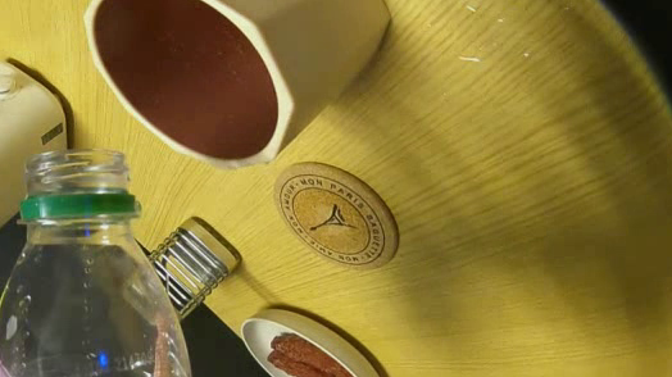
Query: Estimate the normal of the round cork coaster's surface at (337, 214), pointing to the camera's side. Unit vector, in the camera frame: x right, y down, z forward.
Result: (-0.45, 0.60, -0.66)
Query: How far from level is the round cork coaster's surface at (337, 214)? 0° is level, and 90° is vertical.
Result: 2°
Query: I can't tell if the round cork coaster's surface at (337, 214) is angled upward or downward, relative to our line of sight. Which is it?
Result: downward
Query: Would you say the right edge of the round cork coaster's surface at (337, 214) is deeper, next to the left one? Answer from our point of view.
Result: no
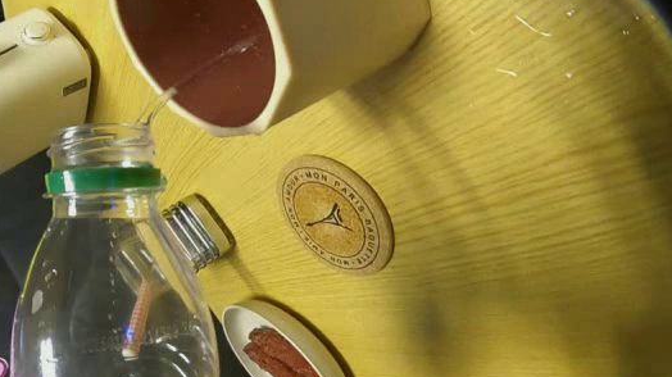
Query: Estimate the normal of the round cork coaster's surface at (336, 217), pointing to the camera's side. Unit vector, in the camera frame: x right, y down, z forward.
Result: (-0.58, 0.48, -0.65)
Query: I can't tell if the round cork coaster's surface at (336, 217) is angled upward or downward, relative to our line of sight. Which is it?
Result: downward
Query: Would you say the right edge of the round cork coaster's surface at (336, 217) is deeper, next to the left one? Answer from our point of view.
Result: no
